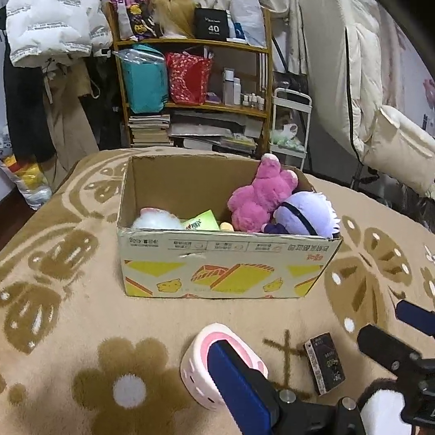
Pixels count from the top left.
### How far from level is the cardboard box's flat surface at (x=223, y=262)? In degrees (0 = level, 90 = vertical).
85 degrees.

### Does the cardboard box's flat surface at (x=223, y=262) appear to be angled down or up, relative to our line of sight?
Down.

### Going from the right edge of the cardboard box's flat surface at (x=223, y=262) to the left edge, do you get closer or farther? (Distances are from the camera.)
Closer.

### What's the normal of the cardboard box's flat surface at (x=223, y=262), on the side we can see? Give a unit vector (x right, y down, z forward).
[0.17, 0.67, -0.72]

